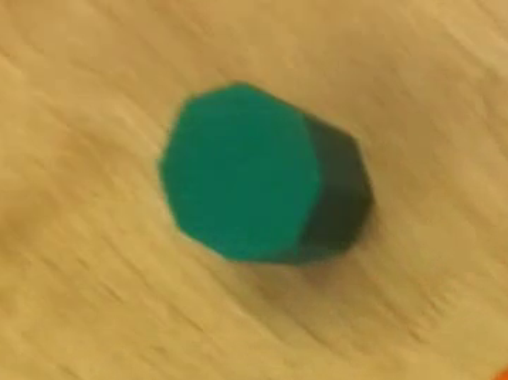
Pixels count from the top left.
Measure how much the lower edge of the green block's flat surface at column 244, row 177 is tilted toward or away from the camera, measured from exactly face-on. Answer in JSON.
{"direction": "toward", "degrees": 5}
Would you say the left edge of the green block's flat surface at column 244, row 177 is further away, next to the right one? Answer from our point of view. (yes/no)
yes
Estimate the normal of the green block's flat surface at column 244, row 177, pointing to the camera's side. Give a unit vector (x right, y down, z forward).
[-0.40, -0.07, -0.91]
